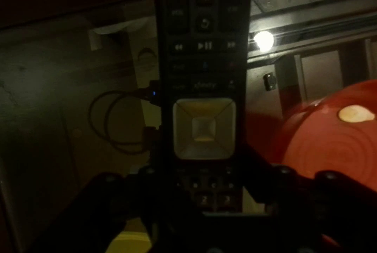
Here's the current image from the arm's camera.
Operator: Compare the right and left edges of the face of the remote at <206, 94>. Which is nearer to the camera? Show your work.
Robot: Normal (right, down, forward): (0.08, 0.21, -0.97)
Result: left
